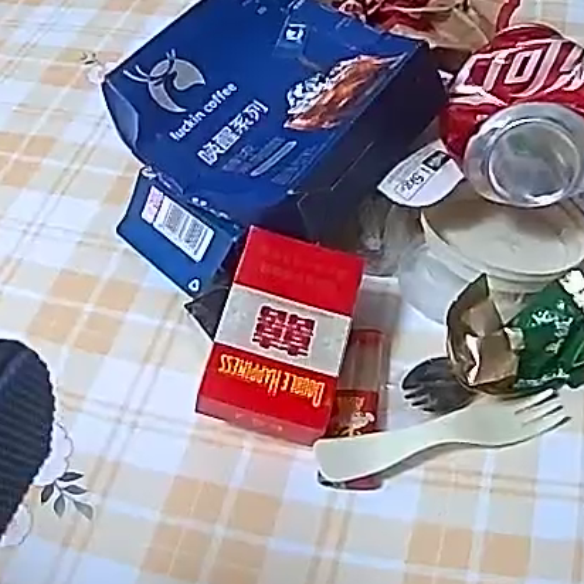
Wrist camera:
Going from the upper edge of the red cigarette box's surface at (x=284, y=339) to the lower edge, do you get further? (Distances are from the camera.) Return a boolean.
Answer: False
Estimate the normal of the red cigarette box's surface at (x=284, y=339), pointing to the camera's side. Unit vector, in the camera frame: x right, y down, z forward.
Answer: [0.14, -0.42, -0.90]
